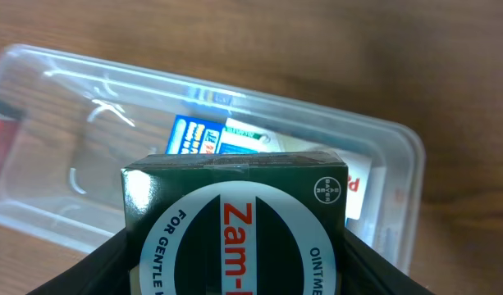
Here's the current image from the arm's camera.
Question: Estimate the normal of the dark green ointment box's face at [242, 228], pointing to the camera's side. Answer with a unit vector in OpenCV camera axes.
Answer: x=0.05, y=0.04, z=-1.00

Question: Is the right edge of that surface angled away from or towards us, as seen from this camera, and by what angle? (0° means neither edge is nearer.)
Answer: away from us by 1 degree

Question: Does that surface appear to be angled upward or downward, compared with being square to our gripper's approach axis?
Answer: upward

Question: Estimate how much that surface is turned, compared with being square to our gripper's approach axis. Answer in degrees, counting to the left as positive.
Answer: -1

